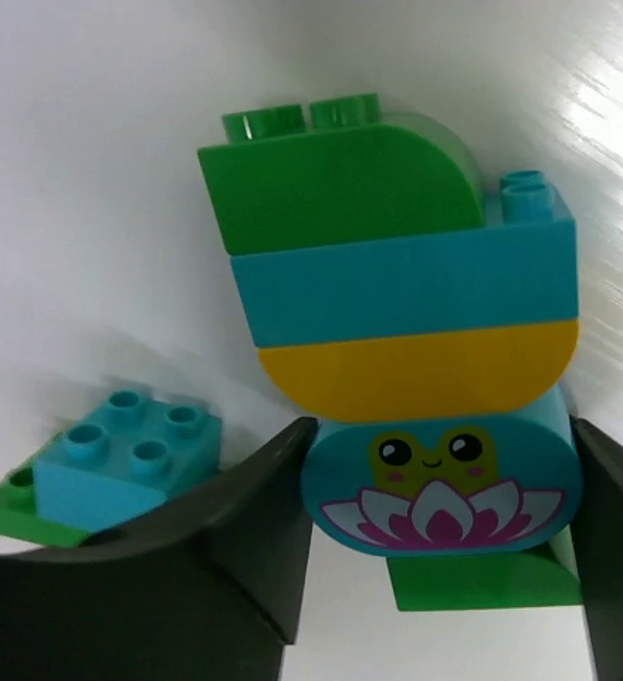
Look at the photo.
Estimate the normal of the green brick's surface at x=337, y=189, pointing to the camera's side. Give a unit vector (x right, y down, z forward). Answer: x=-0.25, y=0.41, z=-0.88
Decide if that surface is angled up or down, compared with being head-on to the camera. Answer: Down.
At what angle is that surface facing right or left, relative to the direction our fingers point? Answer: 2 degrees left.
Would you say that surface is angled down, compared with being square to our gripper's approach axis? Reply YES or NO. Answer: NO
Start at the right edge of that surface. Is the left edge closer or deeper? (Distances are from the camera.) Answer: Deeper.
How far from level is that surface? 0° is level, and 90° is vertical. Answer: 3 degrees.
